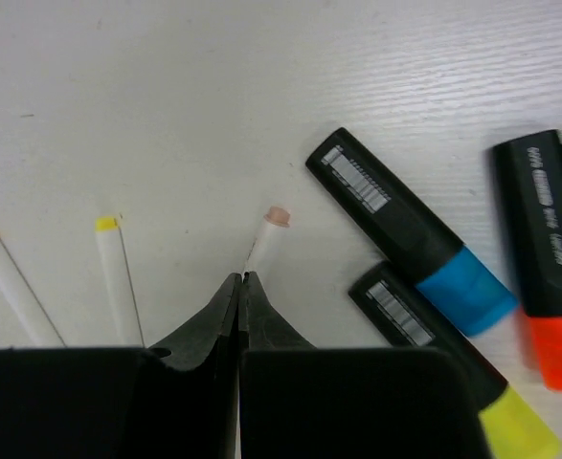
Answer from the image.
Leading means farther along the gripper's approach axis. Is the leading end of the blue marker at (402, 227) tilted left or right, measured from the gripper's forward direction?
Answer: Left.
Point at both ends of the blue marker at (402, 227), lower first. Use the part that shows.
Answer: (492, 324) and (323, 142)
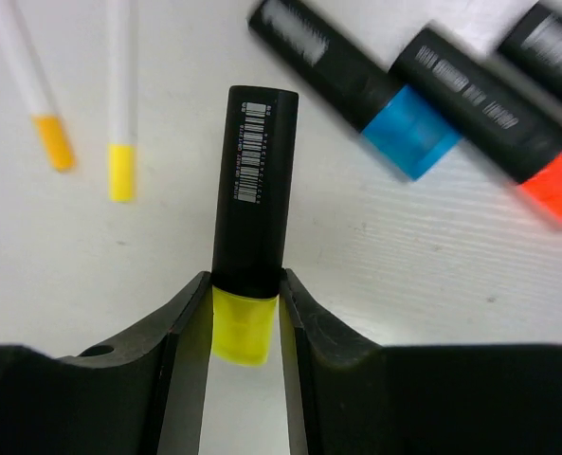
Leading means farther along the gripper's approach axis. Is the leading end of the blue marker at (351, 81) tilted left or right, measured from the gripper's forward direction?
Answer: Left.
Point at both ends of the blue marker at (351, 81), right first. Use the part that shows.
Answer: (438, 159) and (260, 0)
